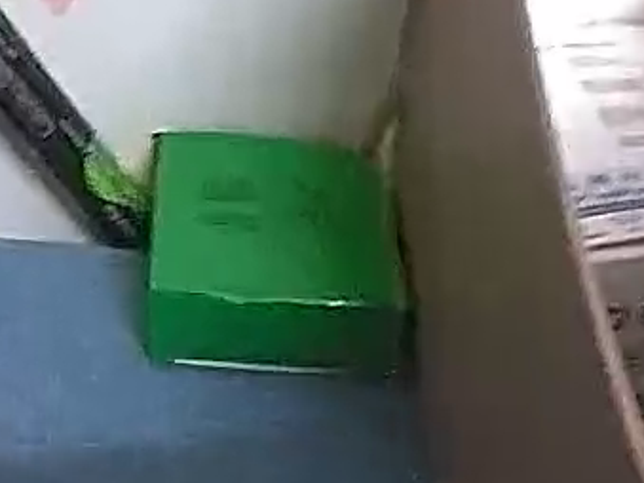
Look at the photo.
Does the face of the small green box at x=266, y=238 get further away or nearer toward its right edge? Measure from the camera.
further away
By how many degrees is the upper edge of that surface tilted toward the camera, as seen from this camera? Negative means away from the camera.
-48
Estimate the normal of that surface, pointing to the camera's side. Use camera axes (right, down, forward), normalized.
x=0.12, y=-0.74, z=-0.67
